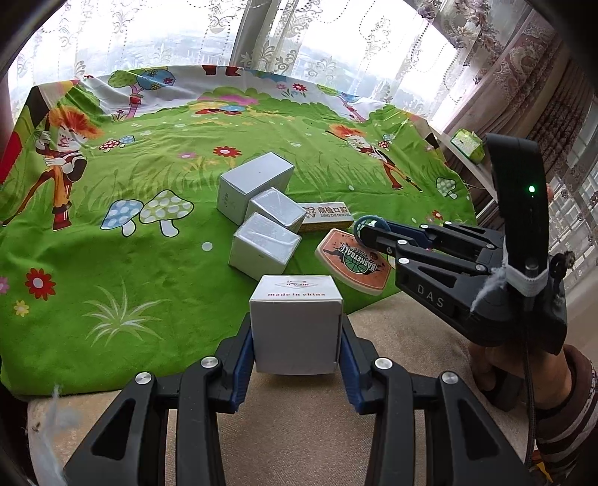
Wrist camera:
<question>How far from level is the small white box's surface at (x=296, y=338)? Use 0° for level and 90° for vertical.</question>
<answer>35°</answer>
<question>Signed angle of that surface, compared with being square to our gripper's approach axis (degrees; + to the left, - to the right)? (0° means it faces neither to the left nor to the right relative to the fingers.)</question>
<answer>1</answer>
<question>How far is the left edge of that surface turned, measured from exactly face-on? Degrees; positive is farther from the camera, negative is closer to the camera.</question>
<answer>-1</answer>
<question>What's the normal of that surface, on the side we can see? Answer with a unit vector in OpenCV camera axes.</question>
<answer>[0.02, -0.16, -0.99]</answer>
